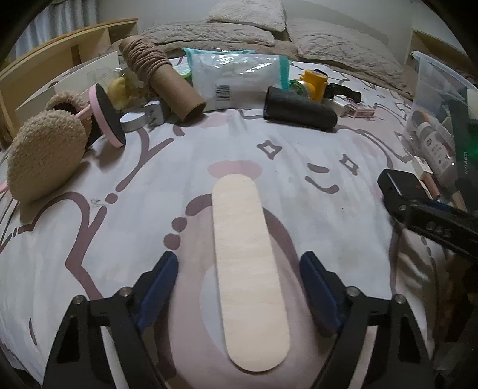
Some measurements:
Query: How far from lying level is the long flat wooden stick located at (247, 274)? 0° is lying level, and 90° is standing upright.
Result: 2 deg
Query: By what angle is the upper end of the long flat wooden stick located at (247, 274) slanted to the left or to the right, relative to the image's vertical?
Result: 9 deg left
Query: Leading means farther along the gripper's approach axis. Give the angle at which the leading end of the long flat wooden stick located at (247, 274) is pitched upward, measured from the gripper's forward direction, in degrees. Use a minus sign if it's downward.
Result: 40
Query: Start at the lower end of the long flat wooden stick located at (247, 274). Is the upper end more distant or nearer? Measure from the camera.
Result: More distant
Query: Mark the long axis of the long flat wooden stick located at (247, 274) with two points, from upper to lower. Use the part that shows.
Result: (231, 174) and (263, 371)
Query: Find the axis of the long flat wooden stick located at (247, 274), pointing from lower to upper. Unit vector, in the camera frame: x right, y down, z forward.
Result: (-0.14, -0.78, 0.61)
